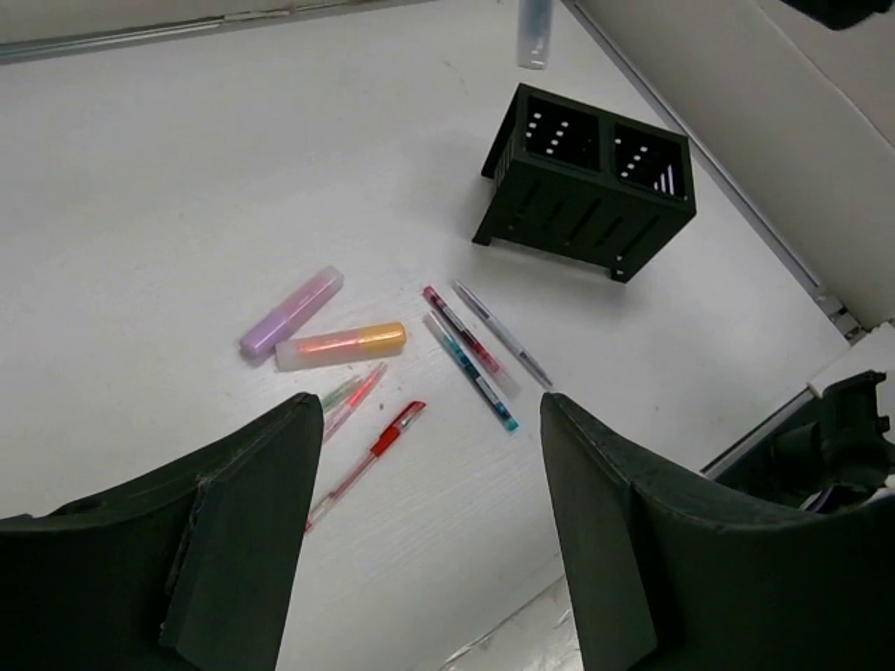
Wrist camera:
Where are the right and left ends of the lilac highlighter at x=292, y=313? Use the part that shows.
x=340, y=272 and x=243, y=355
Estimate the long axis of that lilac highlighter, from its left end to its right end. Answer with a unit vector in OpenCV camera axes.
[0.60, -0.64, 0.48]
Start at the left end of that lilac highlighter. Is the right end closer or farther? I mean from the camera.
farther
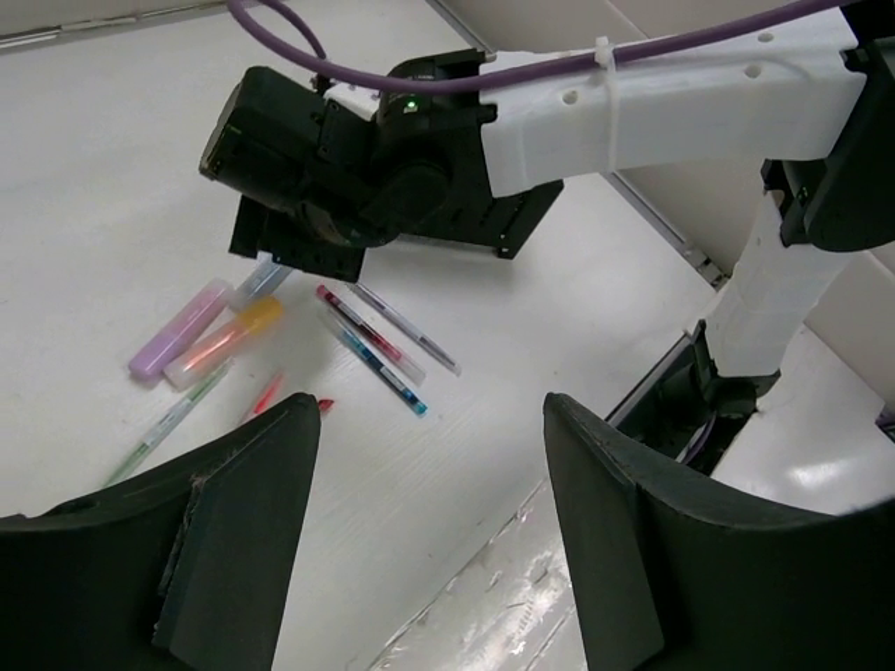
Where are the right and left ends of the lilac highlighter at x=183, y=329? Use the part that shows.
x=229, y=284 and x=135, y=377
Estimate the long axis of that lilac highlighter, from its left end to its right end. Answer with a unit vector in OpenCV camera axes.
[0.38, -0.68, 0.63]
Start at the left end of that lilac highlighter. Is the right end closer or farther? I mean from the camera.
farther
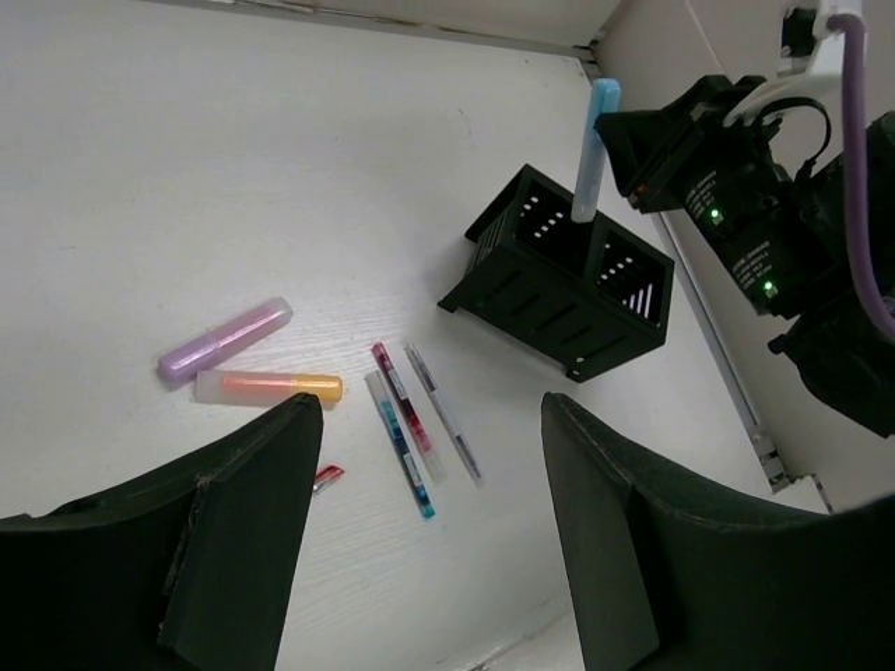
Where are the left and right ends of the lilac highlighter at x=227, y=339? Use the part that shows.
x=160, y=376 and x=290, y=306
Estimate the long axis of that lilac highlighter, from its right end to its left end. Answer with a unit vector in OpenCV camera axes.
[-0.66, 0.47, -0.59]
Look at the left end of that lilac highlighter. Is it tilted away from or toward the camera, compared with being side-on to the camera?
toward the camera
